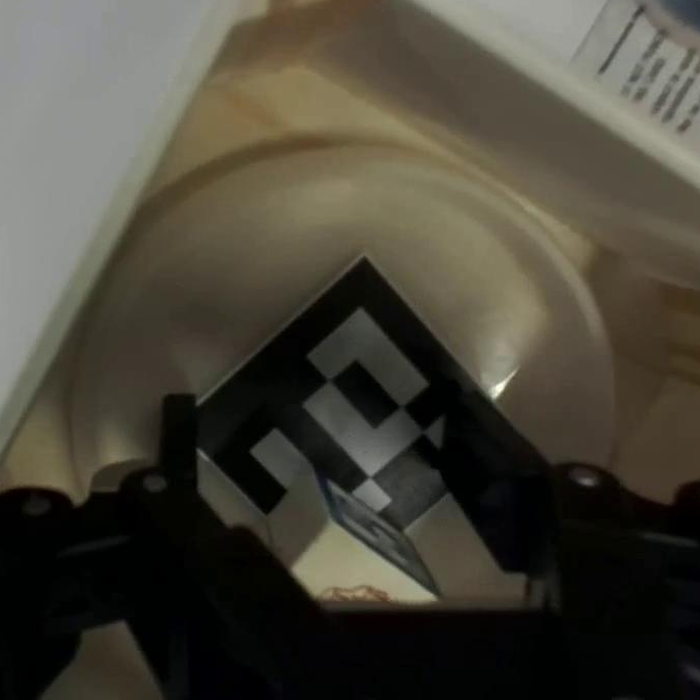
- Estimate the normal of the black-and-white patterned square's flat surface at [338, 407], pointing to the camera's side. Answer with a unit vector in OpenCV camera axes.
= x=0.24, y=0.18, z=-0.95
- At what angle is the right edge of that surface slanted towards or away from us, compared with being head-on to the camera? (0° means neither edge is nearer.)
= away by 14 degrees
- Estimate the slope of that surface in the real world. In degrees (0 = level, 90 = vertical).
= 4 degrees
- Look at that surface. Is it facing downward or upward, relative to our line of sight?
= down
